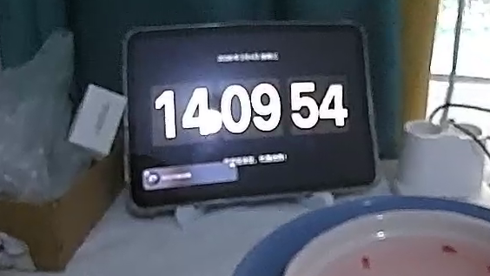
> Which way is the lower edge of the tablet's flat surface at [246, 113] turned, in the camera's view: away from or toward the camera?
toward
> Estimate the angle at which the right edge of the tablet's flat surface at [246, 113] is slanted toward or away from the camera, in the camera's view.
7° away
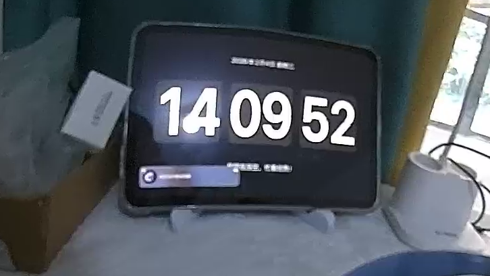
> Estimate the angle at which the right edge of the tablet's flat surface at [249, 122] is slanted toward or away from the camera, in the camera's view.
13° away
